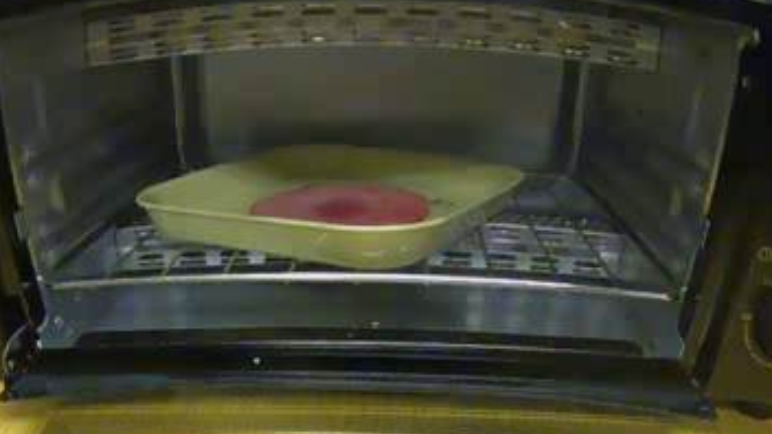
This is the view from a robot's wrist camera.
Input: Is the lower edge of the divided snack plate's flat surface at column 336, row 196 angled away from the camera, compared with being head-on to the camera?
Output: No
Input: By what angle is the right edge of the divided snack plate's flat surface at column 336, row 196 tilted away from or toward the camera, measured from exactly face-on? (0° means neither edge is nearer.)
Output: Away from the camera by 1°
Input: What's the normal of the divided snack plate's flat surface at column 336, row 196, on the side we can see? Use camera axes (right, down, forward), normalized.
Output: x=0.05, y=-0.93, z=-0.36
